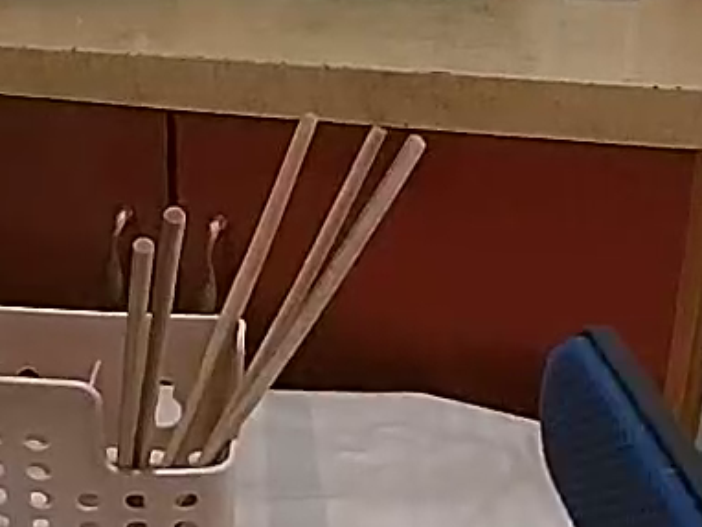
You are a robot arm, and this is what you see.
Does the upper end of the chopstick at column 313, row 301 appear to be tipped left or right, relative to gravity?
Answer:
Right
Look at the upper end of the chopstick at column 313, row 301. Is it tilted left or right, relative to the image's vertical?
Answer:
Right
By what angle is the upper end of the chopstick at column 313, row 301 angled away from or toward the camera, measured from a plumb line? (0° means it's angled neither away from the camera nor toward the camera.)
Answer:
Away from the camera by 13°
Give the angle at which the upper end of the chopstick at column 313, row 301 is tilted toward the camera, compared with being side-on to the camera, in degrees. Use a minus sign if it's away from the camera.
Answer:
10
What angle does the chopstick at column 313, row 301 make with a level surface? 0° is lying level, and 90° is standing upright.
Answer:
55°
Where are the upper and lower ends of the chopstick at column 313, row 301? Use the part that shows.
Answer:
column 423, row 138 and column 199, row 460
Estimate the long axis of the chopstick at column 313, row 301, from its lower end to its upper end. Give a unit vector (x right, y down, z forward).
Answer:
x=0.56, y=-0.82, z=-0.12
